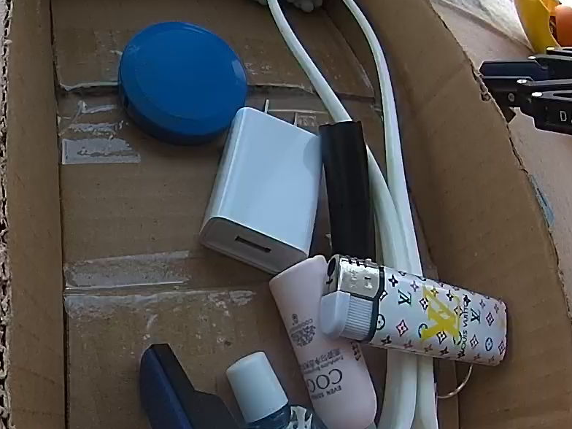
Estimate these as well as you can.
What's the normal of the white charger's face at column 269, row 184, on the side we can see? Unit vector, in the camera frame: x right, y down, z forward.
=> [0.38, -0.44, -0.81]
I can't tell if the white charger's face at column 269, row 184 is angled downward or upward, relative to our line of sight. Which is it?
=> Up
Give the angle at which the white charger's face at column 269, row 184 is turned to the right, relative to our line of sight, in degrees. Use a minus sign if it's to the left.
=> 23
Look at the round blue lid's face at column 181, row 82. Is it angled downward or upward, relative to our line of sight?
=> Up
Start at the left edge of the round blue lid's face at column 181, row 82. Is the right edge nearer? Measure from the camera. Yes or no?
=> No
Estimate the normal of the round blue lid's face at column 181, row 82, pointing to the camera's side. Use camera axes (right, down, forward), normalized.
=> [0.43, -0.19, -0.89]
